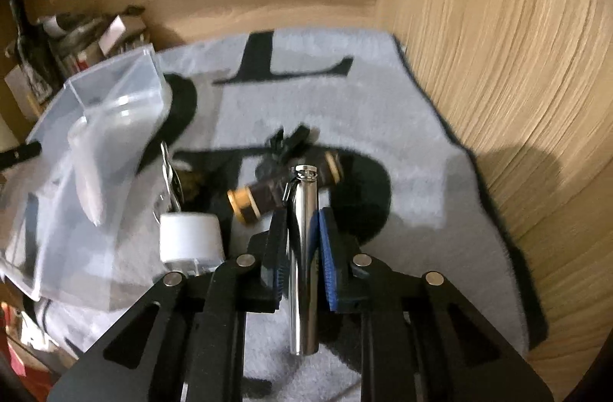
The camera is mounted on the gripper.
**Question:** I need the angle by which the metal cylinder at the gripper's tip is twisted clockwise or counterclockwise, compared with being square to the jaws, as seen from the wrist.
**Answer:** counterclockwise by 1 degree

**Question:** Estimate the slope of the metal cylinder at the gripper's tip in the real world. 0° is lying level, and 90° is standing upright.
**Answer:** 20 degrees

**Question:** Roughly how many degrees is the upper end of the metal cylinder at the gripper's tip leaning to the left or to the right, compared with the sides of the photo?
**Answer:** 0 degrees

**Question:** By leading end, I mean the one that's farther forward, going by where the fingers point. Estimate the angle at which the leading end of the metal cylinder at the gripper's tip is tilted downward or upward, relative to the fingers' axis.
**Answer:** upward by 57 degrees

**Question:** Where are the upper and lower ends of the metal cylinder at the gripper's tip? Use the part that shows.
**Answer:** <303, 165> and <304, 355>

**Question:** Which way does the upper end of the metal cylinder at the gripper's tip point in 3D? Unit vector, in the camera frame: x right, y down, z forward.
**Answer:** x=-0.01, y=-0.99, z=0.14

